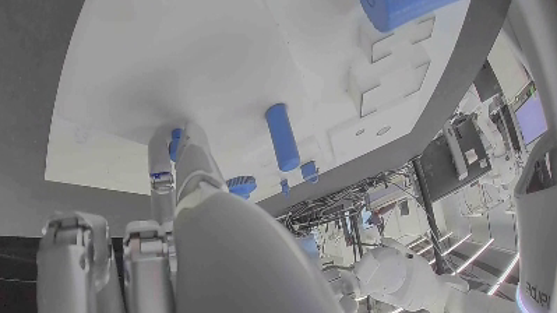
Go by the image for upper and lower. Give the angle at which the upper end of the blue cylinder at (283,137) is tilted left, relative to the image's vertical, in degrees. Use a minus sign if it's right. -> 15
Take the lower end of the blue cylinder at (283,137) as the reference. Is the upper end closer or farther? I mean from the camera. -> farther
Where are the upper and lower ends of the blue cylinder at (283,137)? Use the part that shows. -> (273,105) and (291,170)
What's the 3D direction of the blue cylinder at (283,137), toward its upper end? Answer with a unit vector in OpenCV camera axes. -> [-0.26, -0.88, 0.40]
